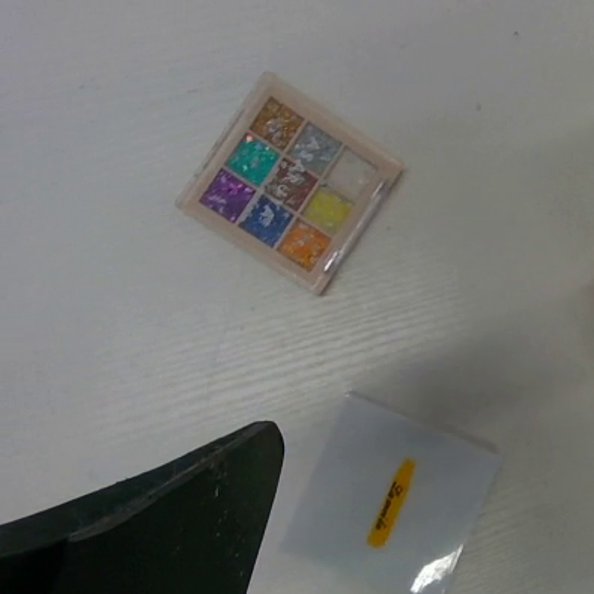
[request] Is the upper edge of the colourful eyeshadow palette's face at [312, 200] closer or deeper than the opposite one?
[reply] deeper
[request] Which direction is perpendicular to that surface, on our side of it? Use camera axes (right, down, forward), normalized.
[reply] [-0.14, -0.13, -0.98]
